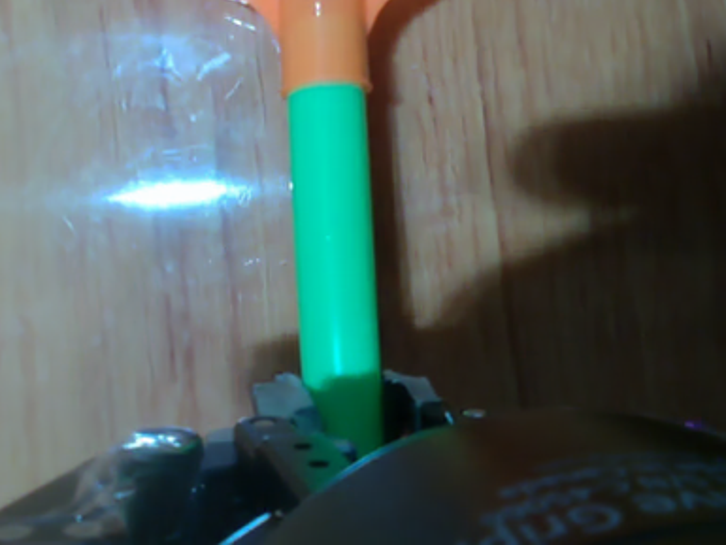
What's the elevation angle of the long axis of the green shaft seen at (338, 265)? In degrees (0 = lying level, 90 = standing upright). 11°
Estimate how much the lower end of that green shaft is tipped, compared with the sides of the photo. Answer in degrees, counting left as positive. -3
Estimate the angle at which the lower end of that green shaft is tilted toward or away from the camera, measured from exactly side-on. 5° toward
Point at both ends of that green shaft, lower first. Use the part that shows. (349, 453) and (328, 84)
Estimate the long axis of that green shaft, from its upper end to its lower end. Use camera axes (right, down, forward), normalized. [0.05, 1.00, -0.07]
